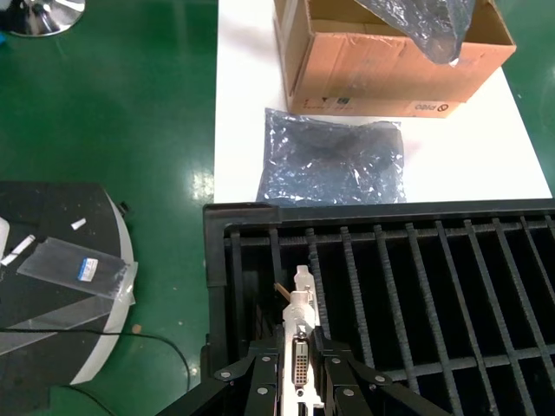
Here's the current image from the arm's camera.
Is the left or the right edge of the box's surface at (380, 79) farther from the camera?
Right
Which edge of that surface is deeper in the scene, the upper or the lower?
Lower
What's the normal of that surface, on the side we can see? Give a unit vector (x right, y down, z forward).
[0.10, 0.92, -0.37]
